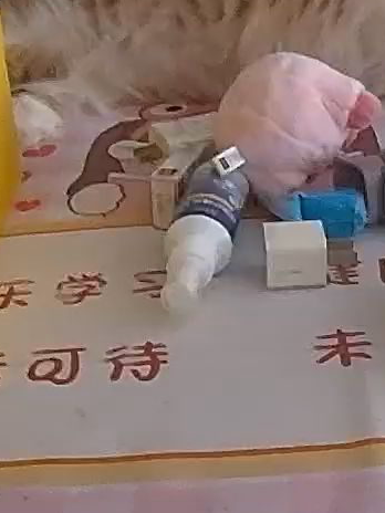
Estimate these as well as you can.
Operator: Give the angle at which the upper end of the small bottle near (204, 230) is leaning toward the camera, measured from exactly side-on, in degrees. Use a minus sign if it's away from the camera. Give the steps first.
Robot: Ends: upper (231, 147); lower (177, 314)
Axis, lower to upper (right, down, forward): (0.20, -0.62, 0.76)
Result: -52
